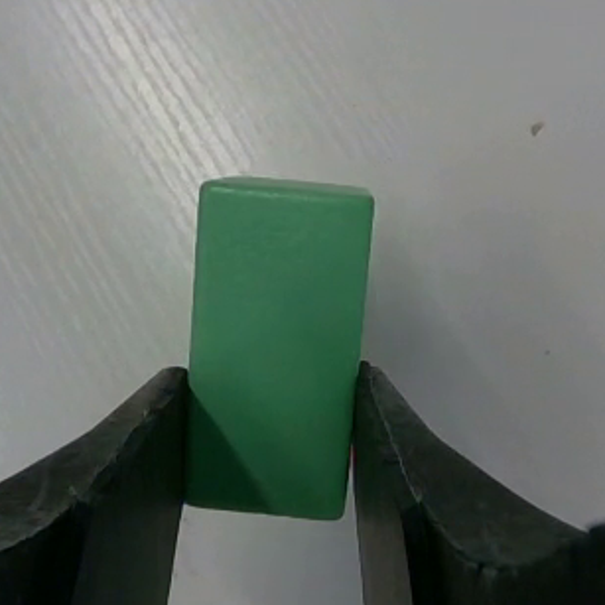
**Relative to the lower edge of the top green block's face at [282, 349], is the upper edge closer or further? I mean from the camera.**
Closer

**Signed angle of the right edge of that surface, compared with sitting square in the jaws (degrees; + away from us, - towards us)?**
-1

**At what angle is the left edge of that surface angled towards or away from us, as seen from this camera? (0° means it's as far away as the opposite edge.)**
Away from us by 3°

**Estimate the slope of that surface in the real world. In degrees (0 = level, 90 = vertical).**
4°

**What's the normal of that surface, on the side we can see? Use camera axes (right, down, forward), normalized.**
x=-0.02, y=0.09, z=-1.00

